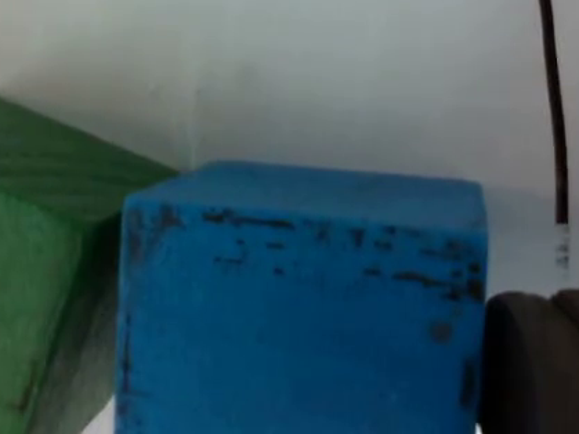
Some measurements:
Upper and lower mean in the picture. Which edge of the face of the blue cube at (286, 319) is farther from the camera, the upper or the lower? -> the lower edge
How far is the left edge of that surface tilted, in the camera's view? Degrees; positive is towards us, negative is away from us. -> -12
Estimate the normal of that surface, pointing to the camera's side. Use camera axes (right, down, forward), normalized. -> x=-0.20, y=0.14, z=-0.97
